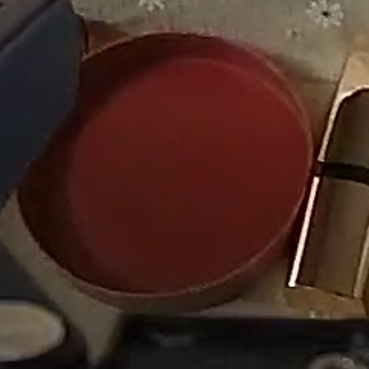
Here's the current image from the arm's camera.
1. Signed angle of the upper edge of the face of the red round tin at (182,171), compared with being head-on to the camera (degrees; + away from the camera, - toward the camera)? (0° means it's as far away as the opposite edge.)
21
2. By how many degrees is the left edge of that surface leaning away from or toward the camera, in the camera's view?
Away by 15 degrees.
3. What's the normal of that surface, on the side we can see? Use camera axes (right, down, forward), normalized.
x=-0.25, y=-0.34, z=-0.91
